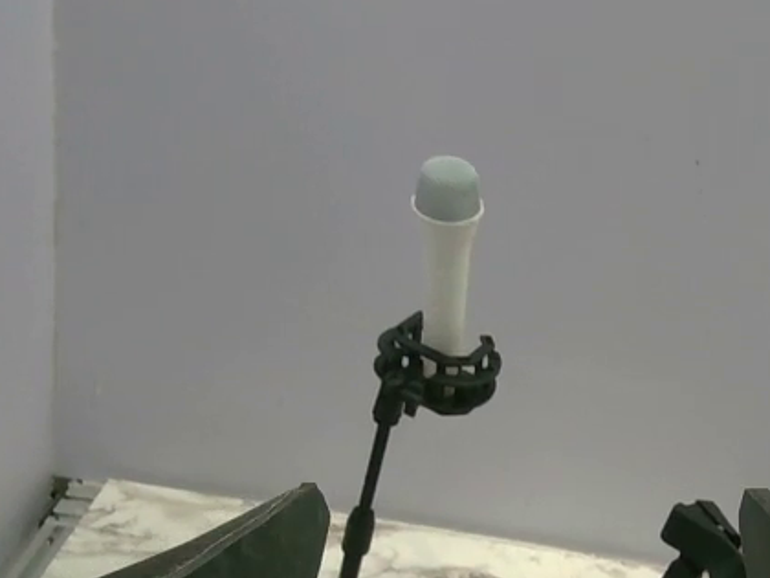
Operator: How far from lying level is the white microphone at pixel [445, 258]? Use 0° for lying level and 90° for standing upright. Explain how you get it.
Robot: Ends: upper [446, 157]; lower [445, 355]
Axis, lower to upper (right, down, forward): x=-0.05, y=-0.73, z=-0.68
Up: x=0.22, y=-0.92, z=-0.32
Result: 62°.
